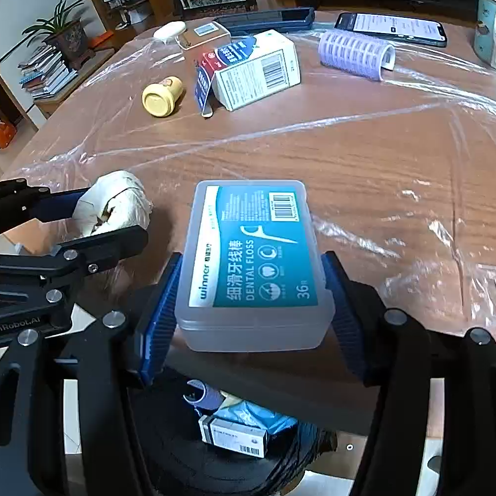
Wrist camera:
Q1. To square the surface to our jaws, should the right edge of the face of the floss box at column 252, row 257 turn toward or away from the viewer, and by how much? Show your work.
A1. Normal (right, down, forward): (-0.01, -0.68, -0.74)
Line between the fingertips: (1.00, 0.00, -0.02)
Result: 0 deg

